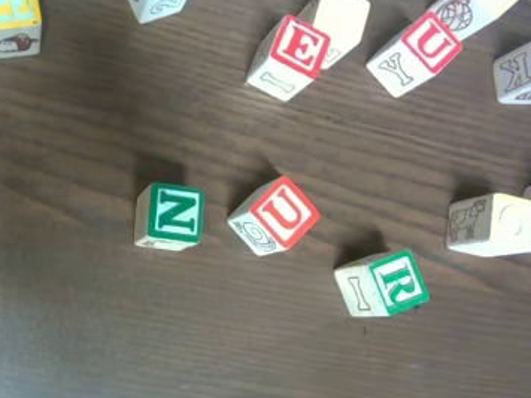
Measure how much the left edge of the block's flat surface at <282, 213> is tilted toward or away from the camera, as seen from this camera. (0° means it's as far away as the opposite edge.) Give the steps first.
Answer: Normal (right, down, forward): [0.44, -0.21, -0.87]
Result: Toward by 29 deg.
